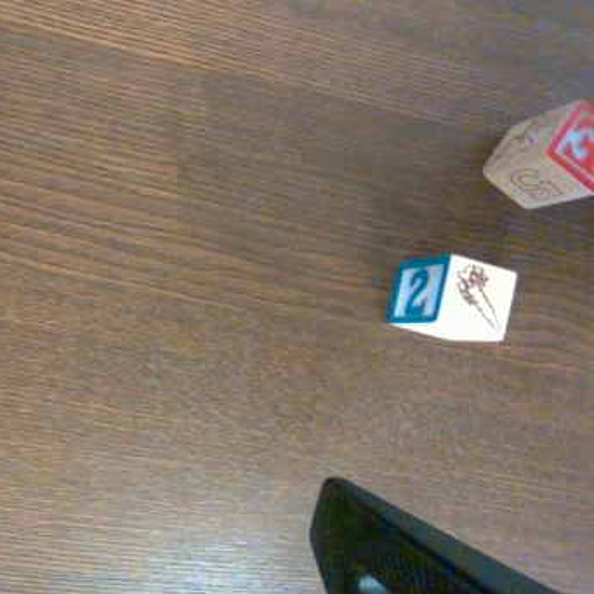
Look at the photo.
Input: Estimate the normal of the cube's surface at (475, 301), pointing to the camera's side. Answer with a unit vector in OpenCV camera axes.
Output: [0.48, -0.05, -0.88]
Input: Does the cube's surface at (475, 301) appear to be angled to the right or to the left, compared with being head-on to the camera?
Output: right
